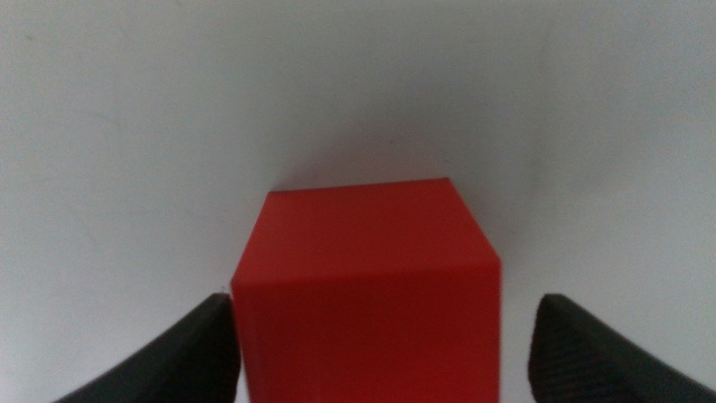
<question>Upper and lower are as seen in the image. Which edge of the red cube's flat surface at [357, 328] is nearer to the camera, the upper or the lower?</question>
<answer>the upper edge</answer>
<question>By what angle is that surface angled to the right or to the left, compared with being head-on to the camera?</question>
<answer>to the right by 6 degrees</answer>
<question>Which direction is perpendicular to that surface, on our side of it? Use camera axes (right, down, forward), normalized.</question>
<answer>(0.09, 0.31, -0.95)</answer>
